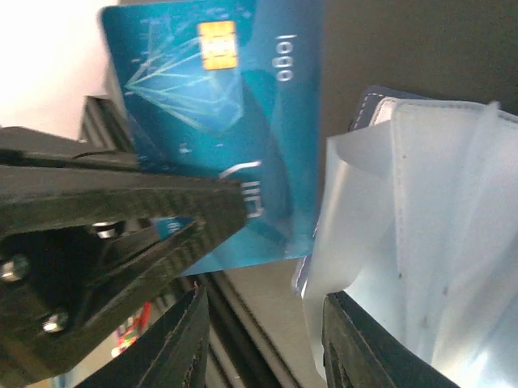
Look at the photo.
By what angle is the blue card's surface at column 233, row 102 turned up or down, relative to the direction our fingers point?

down by 5°

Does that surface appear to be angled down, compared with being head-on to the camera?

yes

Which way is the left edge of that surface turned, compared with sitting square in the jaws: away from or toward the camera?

toward

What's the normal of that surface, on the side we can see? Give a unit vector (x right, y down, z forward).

(0.18, 0.50, -0.85)

